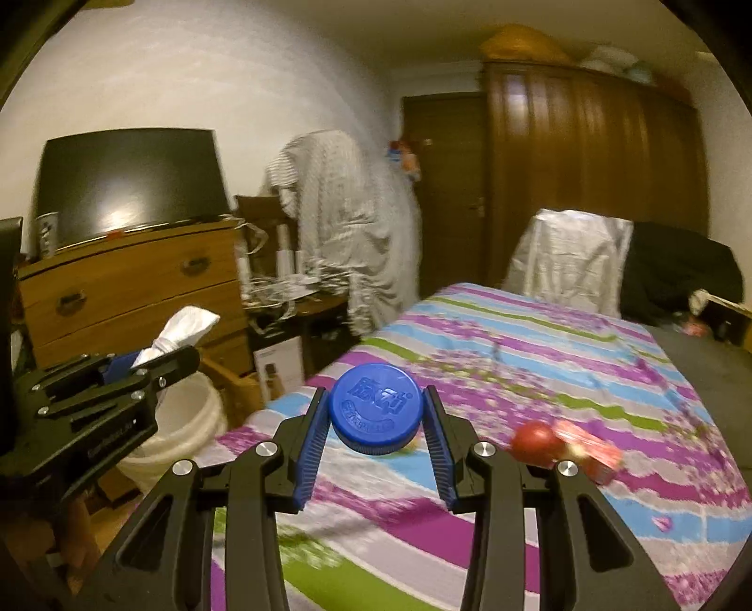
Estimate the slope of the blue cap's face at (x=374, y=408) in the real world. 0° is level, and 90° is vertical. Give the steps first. Normal (right, down, forward): [0.02, -0.68, -0.73]
Up: [0.04, -0.95, -0.30]
Result: 30°
